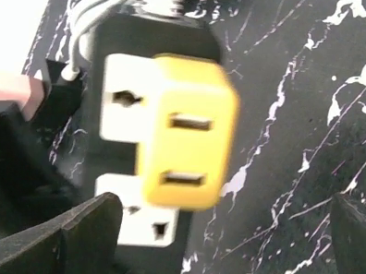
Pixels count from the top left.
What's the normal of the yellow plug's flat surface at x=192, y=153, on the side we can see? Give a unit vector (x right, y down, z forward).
[-0.02, 0.33, -0.94]
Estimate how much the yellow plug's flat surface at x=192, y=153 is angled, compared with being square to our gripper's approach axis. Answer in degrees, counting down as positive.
-28
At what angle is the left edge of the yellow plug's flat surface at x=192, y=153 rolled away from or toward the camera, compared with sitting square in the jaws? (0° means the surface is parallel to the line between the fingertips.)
Toward the camera by 6 degrees.
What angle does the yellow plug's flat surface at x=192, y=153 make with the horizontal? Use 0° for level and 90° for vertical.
54 degrees.
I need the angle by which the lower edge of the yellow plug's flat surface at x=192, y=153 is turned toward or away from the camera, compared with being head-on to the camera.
Away from the camera by 22 degrees.
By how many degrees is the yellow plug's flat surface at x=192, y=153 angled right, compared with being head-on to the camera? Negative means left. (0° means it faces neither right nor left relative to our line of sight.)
0
